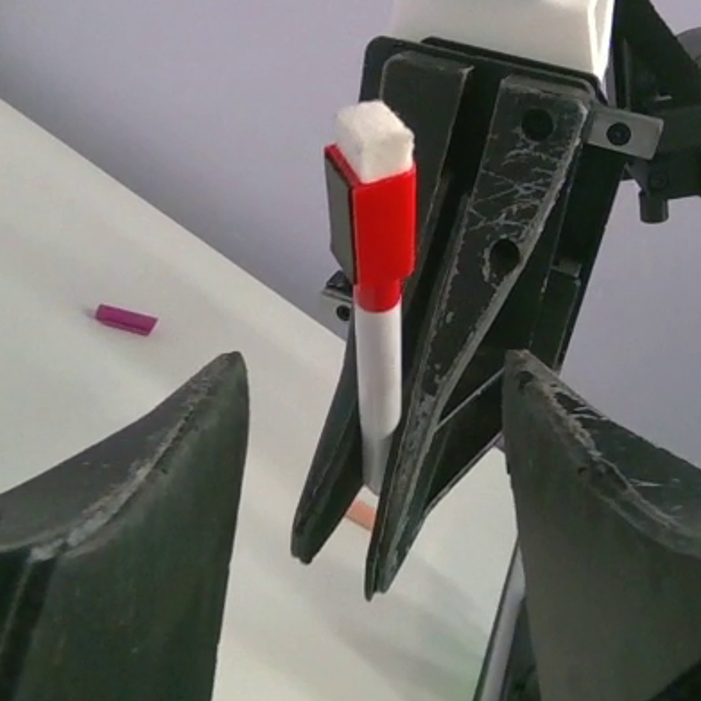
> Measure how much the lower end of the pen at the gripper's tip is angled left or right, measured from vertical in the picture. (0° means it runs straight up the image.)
right by 1 degree
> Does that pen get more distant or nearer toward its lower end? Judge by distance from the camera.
more distant
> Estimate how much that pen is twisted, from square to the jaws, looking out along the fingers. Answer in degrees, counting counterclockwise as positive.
0
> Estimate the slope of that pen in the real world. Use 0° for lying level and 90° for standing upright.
55 degrees
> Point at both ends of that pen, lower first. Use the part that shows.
(x=381, y=492) and (x=374, y=101)
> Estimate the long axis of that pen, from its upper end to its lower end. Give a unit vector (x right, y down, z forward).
(0.04, 0.63, 0.77)
